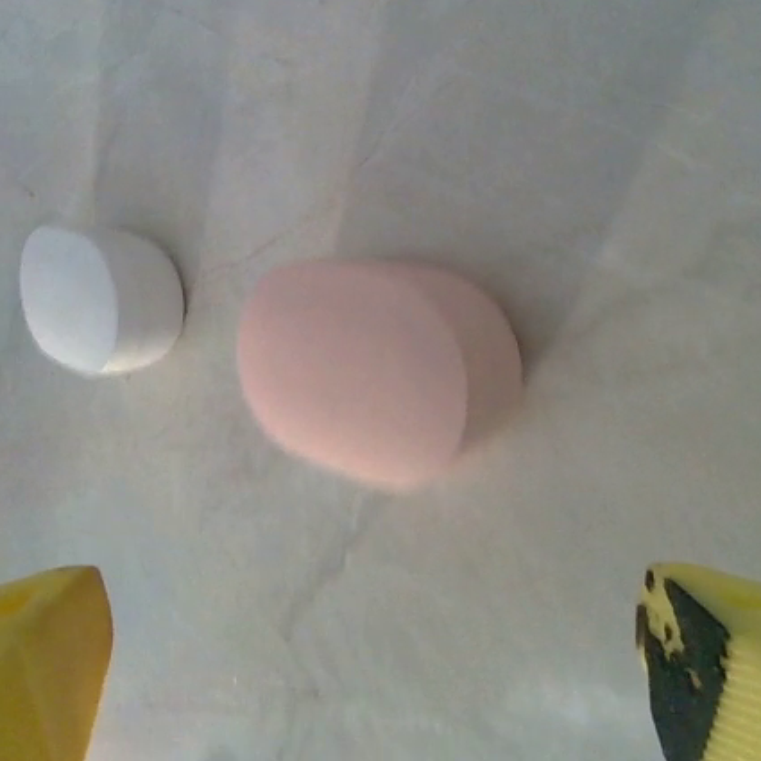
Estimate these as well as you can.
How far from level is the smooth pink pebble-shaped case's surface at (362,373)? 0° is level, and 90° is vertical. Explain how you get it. Normal (right, down, forward): x=-0.64, y=0.18, z=-0.75
Up: x=-0.64, y=0.17, z=-0.75
Result: 0 deg
